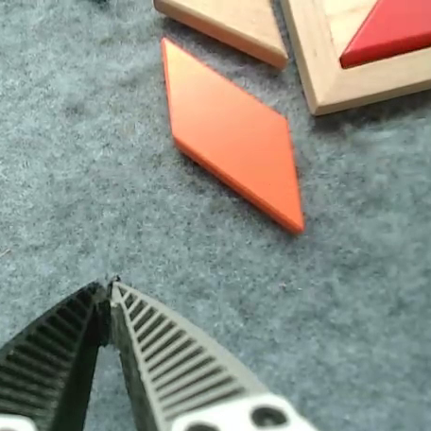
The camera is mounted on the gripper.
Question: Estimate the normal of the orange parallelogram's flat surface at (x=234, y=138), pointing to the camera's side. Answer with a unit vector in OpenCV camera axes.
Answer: [0.05, -0.16, -0.99]

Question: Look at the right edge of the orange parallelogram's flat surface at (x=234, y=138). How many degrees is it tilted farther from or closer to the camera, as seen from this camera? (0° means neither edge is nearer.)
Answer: farther by 5 deg

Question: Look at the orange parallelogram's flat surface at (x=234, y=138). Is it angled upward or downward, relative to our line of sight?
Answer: up

